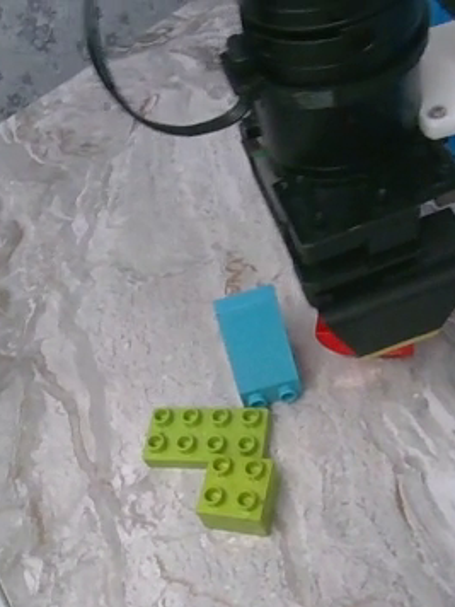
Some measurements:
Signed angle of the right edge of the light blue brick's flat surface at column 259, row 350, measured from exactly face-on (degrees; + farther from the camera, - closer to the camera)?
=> -2
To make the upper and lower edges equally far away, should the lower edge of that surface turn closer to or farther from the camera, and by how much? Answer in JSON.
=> {"turn": "closer", "degrees": 9}
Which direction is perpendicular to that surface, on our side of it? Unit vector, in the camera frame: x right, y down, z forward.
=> (-0.08, 0.09, -0.99)
